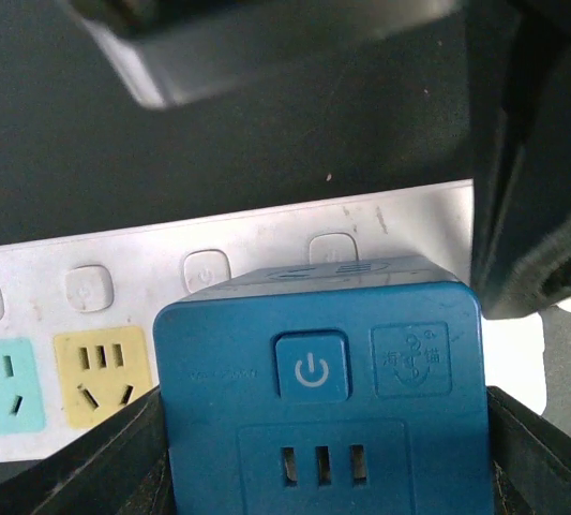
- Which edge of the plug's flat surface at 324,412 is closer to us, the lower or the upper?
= The upper edge
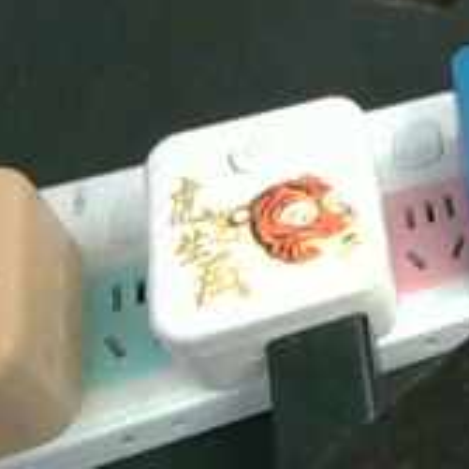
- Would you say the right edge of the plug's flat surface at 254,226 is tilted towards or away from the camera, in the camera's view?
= Towards the camera
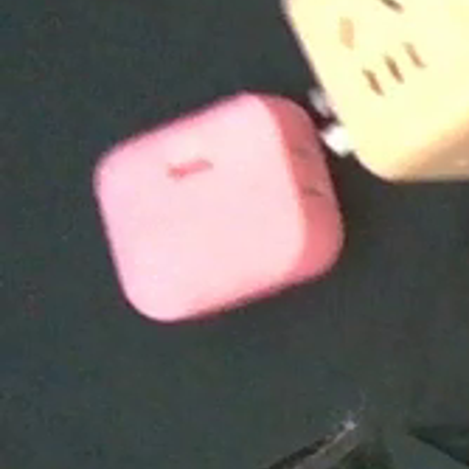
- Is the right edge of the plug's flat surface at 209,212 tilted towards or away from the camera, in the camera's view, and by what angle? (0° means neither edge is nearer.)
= 41 degrees towards the camera
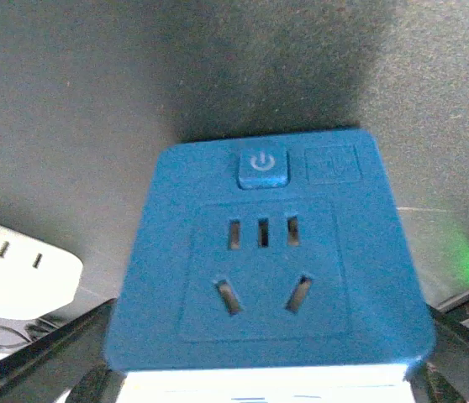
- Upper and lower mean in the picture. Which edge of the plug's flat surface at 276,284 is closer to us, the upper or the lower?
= The lower edge
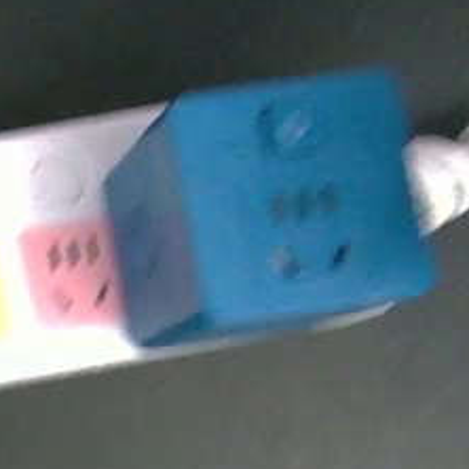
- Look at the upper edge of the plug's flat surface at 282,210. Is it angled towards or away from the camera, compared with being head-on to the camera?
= Away from the camera
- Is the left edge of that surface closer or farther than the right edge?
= Closer
